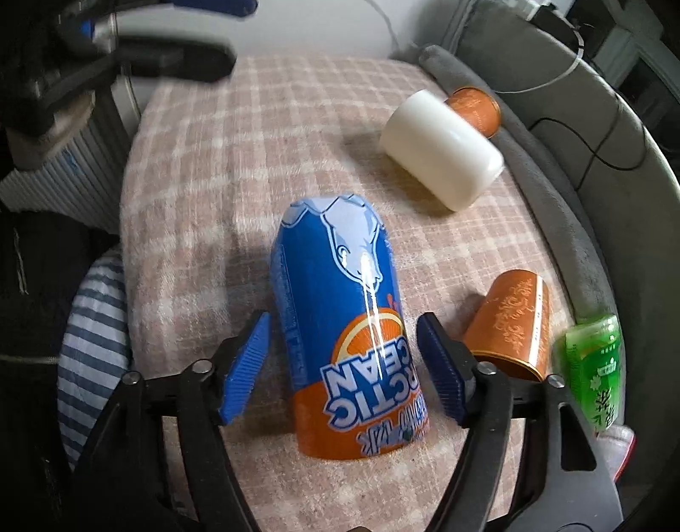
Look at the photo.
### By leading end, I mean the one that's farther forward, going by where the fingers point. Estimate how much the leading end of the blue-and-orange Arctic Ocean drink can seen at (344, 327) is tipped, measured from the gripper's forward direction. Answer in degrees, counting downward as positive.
-54

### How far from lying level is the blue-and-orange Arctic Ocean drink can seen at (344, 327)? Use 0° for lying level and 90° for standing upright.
3 deg

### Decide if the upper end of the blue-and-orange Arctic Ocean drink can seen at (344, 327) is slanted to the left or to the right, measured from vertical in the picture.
left

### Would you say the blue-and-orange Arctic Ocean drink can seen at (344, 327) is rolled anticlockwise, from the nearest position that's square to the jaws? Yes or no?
yes

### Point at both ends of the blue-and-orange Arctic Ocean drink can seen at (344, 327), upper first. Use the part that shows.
(319, 196) and (370, 456)

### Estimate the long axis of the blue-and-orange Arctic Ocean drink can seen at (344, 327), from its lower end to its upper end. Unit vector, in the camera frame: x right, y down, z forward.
[-0.18, -0.94, 0.29]

